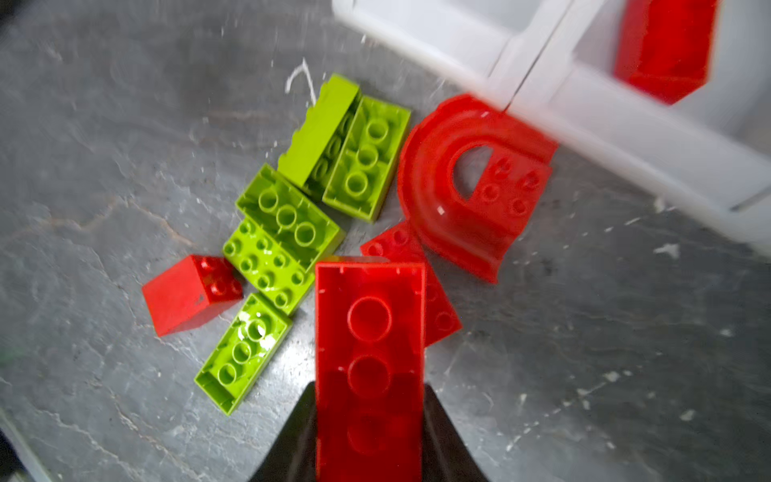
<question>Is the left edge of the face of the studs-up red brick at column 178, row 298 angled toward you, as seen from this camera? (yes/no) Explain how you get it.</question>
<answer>Normal (right, down, forward): (-0.10, -0.11, -0.99)
Result: no</answer>
